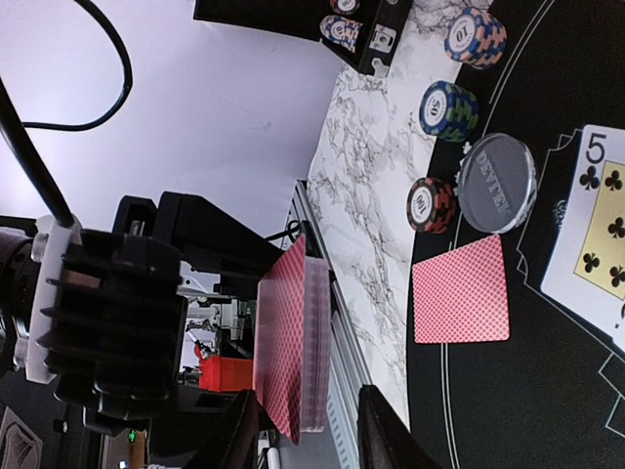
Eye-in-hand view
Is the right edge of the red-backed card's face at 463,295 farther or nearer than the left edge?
nearer

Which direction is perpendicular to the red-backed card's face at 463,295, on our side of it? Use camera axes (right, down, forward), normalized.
x=-0.95, y=-0.10, z=-0.30

